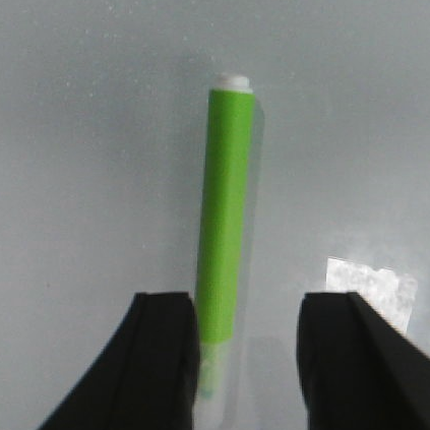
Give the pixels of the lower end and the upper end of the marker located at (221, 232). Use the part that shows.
(210, 399) and (231, 74)
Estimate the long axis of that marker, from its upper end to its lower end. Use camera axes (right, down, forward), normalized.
[-0.06, 0.96, 0.27]
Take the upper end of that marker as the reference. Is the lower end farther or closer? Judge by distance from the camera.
farther
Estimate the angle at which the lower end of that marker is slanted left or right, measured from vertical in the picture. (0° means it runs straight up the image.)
left by 4°
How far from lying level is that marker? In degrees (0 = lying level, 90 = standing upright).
4°
